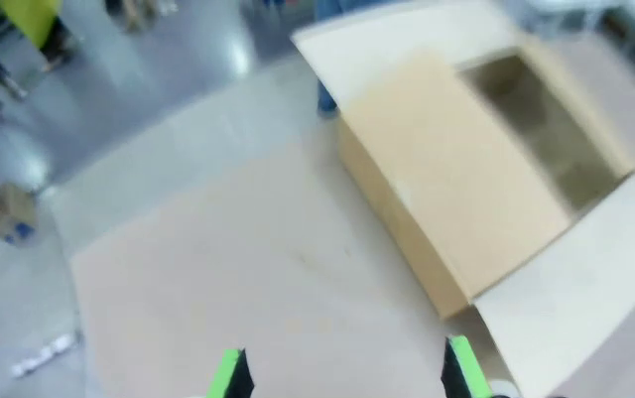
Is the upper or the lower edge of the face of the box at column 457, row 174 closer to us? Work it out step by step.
Normal (right, down, forward): [-0.44, -0.18, -0.88]
Result: lower
